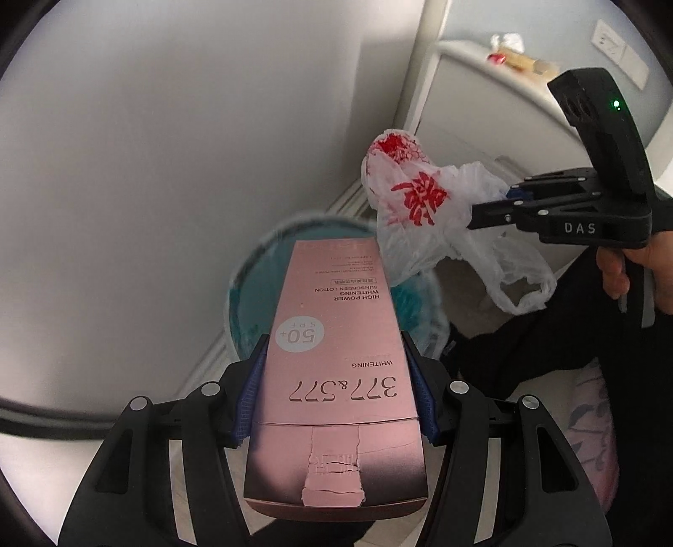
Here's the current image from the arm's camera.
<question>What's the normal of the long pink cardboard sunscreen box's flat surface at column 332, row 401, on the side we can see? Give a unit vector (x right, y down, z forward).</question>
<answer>x=-0.06, y=-0.82, z=-0.57</answer>
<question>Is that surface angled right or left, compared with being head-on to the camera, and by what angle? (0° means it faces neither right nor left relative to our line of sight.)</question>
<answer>4° left</answer>
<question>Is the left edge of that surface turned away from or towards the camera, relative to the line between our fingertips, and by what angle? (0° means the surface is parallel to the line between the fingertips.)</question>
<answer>5° away from the camera</answer>
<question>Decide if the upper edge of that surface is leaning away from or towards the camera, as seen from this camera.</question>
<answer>Away from the camera</answer>
